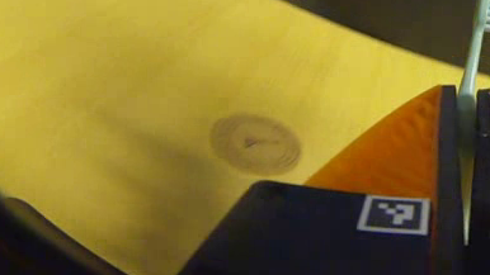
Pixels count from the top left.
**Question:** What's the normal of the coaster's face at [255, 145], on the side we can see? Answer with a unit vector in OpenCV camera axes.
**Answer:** x=0.16, y=-0.57, z=-0.81

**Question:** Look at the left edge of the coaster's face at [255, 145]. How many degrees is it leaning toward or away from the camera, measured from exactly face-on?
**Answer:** 12 degrees toward

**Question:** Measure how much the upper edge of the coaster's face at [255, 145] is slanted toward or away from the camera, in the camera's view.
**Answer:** 34 degrees away

